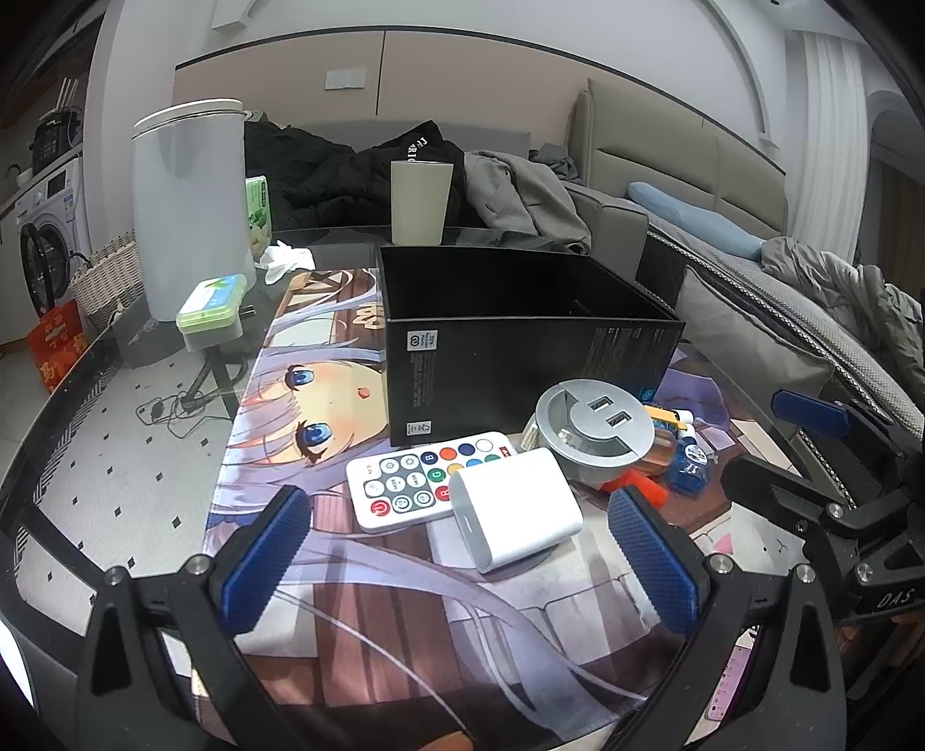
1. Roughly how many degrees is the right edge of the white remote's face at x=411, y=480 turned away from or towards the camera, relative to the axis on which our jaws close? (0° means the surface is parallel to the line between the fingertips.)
5° away
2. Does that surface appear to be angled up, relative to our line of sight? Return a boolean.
True
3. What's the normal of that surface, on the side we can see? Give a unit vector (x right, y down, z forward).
x=0.11, y=-0.80, z=-0.59
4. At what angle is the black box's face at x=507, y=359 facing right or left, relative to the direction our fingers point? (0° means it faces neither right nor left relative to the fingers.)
15° right
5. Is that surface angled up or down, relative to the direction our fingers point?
Down
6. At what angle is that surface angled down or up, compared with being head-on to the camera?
35° down
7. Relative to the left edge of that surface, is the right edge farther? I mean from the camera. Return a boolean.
True
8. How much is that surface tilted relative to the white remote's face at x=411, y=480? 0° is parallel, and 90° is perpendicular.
88°
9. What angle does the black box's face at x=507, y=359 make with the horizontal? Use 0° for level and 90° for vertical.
90°
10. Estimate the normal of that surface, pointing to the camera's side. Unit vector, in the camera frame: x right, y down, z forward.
x=0.25, y=0.58, z=-0.78
